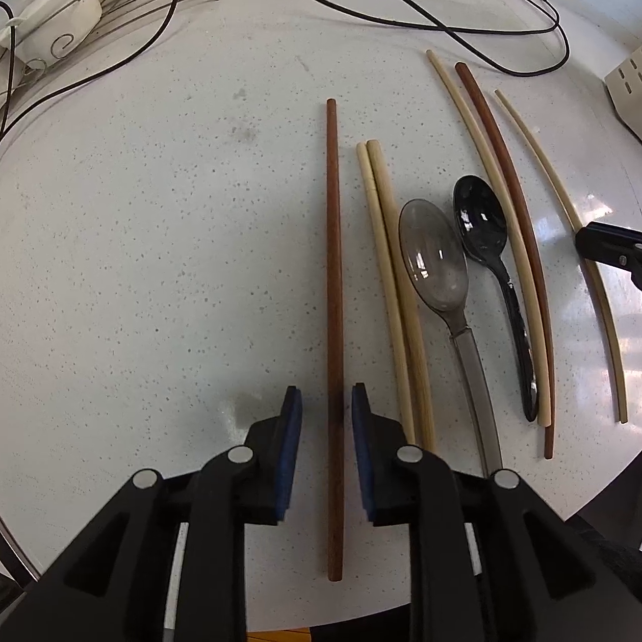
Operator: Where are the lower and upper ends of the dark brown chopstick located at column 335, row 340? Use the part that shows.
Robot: column 336, row 581 and column 331, row 99
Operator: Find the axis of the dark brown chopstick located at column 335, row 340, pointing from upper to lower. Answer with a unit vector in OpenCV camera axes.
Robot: [0.01, 1.00, -0.05]
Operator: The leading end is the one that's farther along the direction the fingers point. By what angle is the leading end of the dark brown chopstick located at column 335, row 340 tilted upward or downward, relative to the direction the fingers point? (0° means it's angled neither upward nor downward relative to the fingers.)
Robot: 72 deg up
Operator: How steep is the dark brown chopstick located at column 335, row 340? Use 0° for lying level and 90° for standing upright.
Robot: 0 deg
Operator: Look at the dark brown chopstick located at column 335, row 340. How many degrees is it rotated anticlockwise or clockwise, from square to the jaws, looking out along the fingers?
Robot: 1 deg anticlockwise
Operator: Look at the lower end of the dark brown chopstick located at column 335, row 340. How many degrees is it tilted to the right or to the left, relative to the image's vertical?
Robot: 1 deg right
